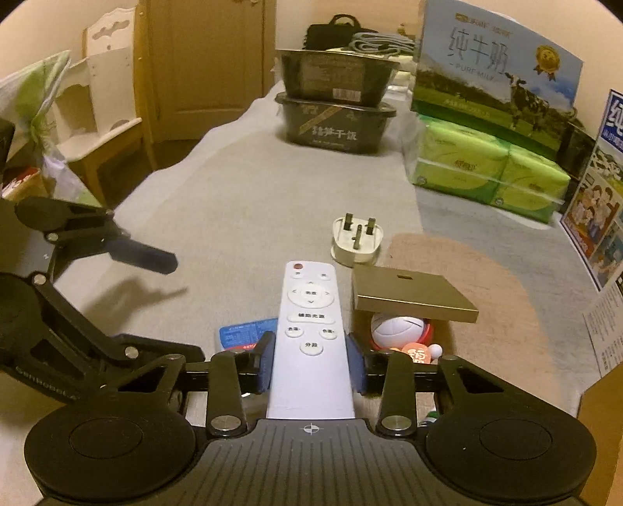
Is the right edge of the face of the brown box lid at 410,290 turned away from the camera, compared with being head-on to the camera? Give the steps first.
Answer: Normal (right, down, forward): (0.10, -0.97, -0.22)
Result: yes
